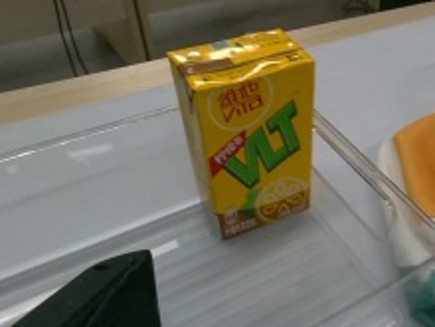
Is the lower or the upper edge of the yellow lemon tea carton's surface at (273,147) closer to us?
the upper edge
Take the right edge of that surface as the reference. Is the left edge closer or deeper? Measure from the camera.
closer
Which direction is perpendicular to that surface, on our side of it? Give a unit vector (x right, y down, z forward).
x=0.34, y=0.58, z=-0.74
